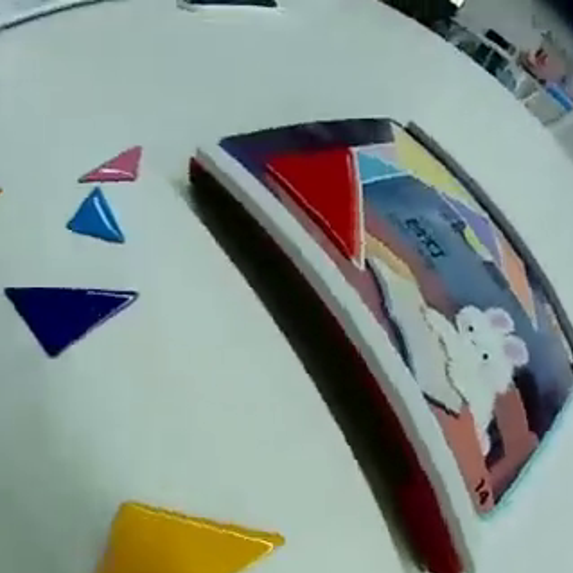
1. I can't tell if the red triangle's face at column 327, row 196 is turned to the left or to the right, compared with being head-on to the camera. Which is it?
Right.
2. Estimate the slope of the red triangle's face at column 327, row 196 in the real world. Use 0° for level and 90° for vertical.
2 degrees.
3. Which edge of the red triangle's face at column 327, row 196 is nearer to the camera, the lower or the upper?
Lower.
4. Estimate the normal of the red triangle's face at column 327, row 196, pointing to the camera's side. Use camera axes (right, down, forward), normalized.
x=0.28, y=-0.54, z=-0.79
